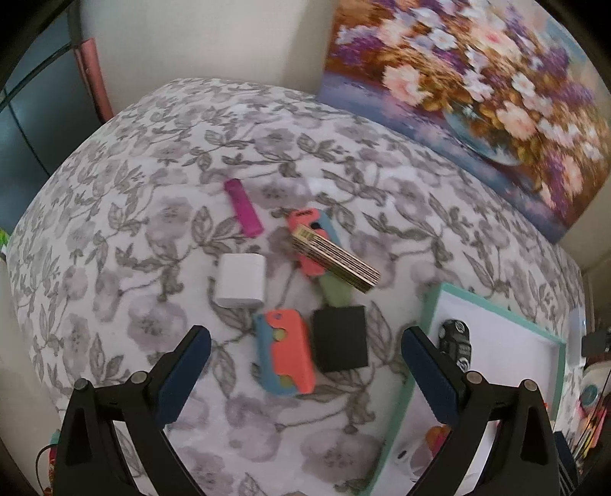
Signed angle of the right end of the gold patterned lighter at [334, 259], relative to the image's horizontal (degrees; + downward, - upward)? 34
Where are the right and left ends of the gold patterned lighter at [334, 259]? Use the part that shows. [374, 286] and [292, 231]
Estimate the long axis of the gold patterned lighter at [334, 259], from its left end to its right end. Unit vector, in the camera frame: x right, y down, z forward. x=0.83, y=0.55, z=-0.08
